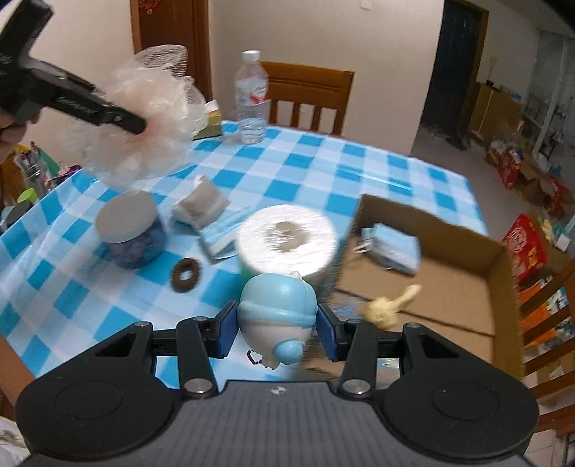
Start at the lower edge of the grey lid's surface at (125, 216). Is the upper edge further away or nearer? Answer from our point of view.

Further away

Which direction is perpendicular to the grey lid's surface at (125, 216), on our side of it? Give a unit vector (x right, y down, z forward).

x=0.06, y=-0.68, z=-0.73

